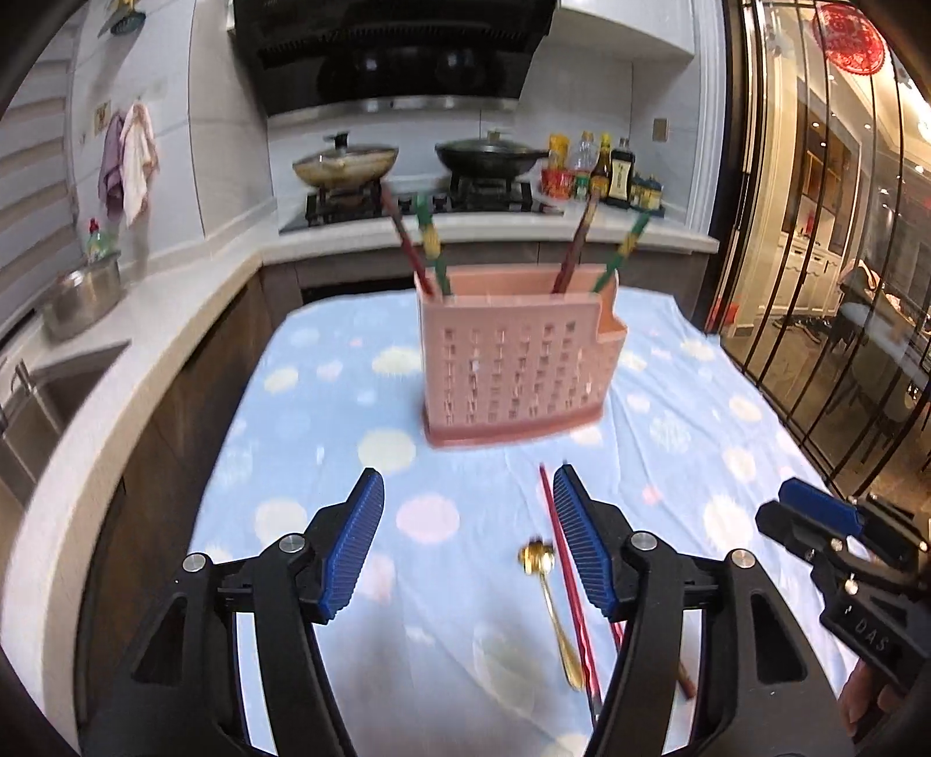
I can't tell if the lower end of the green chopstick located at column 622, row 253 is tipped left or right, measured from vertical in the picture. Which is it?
left
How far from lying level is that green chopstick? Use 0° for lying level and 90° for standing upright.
63 degrees
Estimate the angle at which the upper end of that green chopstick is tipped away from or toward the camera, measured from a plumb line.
away from the camera by 16 degrees
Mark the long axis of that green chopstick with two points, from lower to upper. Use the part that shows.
column 594, row 293 and column 648, row 213
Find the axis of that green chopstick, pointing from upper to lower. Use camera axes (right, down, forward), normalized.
[-0.47, 0.73, 0.49]
